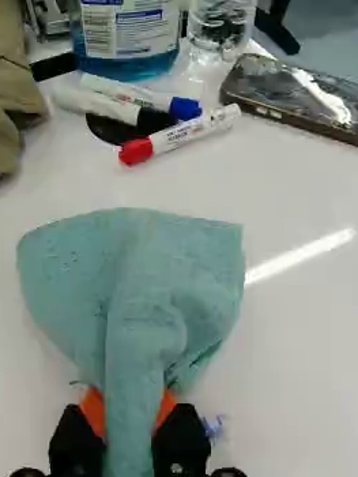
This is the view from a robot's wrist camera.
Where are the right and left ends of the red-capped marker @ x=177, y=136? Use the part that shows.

x=240, y=112 and x=119, y=158

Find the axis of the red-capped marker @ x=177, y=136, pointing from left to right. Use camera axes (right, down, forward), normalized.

[0.85, -0.34, 0.39]

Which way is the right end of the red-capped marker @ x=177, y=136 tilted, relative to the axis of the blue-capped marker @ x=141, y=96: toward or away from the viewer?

Away

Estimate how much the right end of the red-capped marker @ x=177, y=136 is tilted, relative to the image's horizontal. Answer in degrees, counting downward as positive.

-21

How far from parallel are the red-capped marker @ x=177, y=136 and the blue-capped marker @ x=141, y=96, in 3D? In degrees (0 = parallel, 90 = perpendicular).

49°

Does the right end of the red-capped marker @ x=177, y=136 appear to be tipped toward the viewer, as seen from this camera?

Nope

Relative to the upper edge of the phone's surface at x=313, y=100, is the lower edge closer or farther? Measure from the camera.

Closer

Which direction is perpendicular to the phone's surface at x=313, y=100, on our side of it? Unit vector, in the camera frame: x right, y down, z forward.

[0.13, -0.62, -0.77]

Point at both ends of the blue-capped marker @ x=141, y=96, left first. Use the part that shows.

x=80, y=80 and x=201, y=112

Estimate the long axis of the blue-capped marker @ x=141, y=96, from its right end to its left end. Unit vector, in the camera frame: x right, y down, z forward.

[-0.94, -0.32, 0.09]

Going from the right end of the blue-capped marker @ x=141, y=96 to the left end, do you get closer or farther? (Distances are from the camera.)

Farther

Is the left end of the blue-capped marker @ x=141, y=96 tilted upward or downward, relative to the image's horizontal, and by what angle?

Up by 15°

